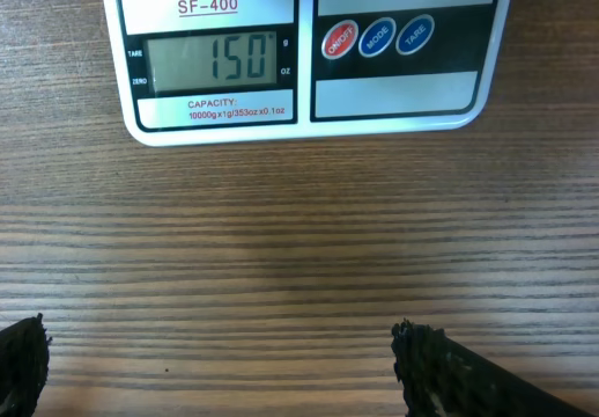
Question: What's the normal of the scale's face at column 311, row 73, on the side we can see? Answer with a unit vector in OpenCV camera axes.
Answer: x=0.16, y=0.41, z=-0.90

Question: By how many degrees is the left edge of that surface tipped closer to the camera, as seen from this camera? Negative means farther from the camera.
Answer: 11

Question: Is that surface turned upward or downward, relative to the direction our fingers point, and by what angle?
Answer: 2 deg up.

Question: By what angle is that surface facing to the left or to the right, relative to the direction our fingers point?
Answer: 0 deg.

